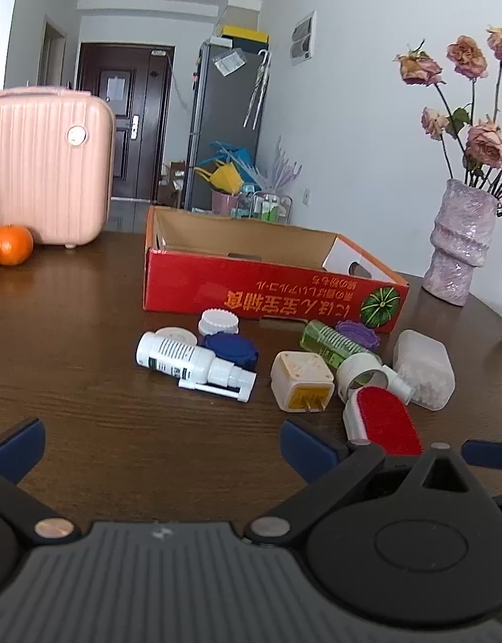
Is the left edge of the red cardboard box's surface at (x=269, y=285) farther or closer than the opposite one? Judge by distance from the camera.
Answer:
Closer
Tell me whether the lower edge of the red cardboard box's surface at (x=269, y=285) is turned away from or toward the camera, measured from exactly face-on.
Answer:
Away from the camera
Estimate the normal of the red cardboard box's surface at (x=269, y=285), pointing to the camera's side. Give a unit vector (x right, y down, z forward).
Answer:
x=0.21, y=0.53, z=-0.83
